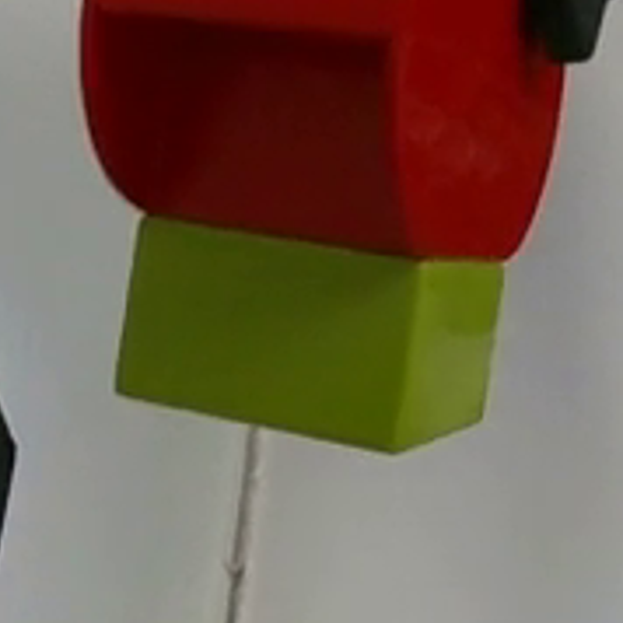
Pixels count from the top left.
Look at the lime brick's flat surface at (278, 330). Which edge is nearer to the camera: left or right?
right
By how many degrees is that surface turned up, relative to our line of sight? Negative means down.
-7
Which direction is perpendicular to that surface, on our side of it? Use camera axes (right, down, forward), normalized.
[-0.24, 0.11, -0.96]
